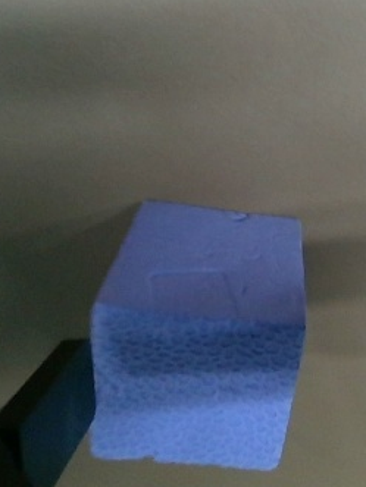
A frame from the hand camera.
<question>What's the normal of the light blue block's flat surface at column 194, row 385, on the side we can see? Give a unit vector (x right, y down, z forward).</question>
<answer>x=-0.13, y=0.51, z=-0.85</answer>
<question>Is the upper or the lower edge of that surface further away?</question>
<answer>The lower edge</answer>
